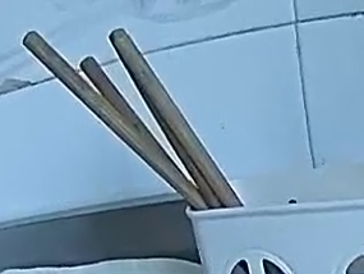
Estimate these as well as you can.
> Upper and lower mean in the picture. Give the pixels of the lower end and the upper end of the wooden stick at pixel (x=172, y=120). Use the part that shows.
(x=233, y=210) and (x=113, y=29)
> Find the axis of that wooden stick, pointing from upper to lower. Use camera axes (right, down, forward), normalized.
(0.56, 0.81, 0.21)
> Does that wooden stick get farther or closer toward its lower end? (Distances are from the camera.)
farther
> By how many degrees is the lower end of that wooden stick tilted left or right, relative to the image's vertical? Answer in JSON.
{"direction": "right", "degrees": 33}
